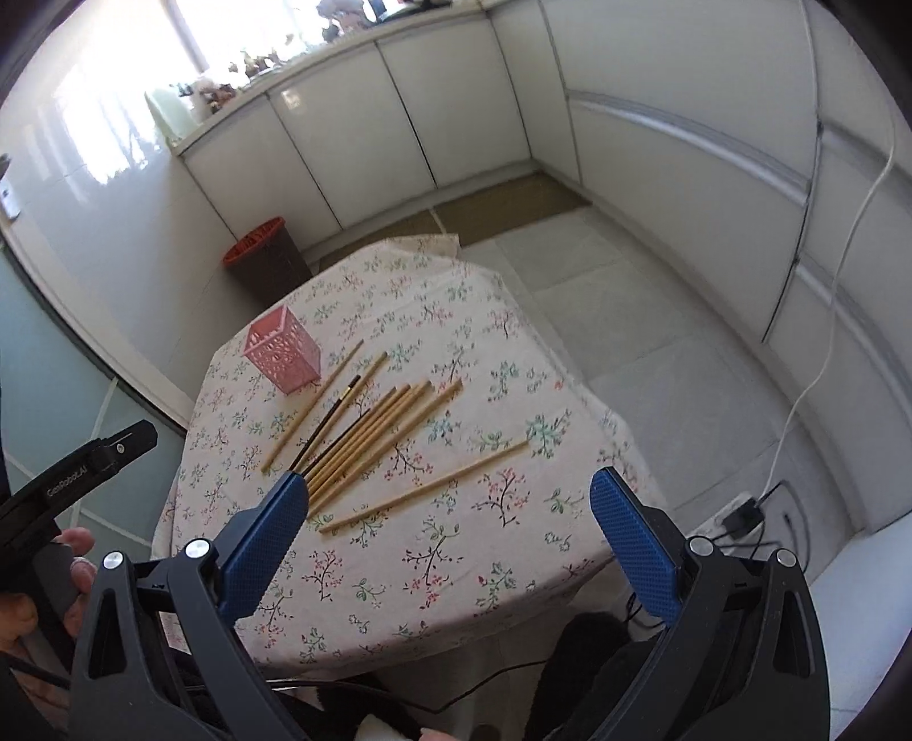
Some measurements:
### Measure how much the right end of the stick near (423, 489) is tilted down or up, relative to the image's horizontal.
24 degrees up

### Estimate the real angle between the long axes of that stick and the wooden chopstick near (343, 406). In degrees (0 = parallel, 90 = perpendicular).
35 degrees

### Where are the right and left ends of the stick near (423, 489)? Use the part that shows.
(527, 440) and (318, 531)

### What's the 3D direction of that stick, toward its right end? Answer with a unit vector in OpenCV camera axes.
x=0.90, y=-0.43, z=0.02

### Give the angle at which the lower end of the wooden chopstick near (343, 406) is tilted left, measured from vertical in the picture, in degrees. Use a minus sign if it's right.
38

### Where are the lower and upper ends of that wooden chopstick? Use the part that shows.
(302, 460) and (386, 352)

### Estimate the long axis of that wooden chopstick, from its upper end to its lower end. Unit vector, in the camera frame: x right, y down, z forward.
x=-0.54, y=0.75, z=-0.38

